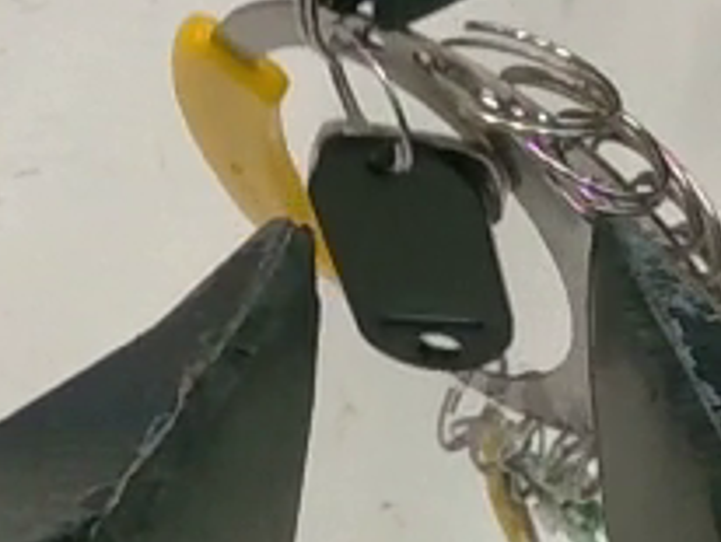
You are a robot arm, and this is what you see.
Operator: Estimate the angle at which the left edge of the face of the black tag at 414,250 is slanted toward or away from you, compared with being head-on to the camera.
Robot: Away by 3°
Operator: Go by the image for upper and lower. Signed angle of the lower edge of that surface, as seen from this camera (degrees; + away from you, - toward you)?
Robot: 38
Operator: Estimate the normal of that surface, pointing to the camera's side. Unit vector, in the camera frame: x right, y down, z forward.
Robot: [-0.08, 0.62, -0.78]
